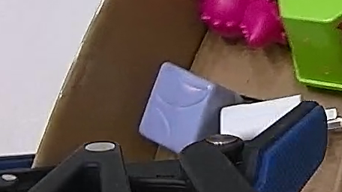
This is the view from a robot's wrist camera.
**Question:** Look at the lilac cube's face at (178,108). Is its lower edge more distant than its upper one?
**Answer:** No.

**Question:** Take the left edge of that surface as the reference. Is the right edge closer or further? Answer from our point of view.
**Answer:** Closer.

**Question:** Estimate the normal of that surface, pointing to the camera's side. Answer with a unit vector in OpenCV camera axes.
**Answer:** x=-0.54, y=-0.20, z=-0.82

